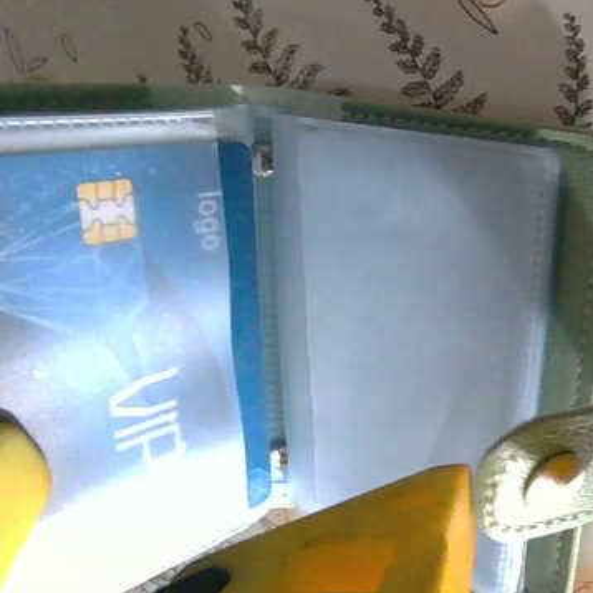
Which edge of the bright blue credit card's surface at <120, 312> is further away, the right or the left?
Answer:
right
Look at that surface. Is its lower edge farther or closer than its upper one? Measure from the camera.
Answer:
farther
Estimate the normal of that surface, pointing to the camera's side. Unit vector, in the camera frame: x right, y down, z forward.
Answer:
(0.56, 0.28, -0.78)
